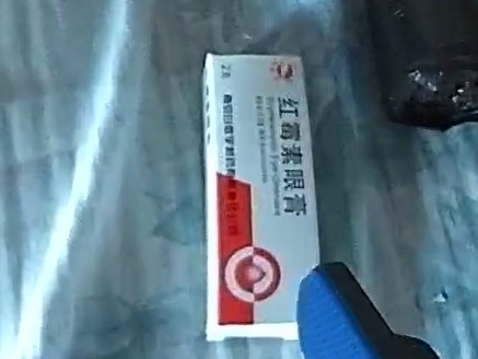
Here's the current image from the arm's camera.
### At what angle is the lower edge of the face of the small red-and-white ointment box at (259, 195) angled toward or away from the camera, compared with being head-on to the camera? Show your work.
Normal (right, down, forward): [0.15, -0.32, -0.93]
Result: 18 degrees toward

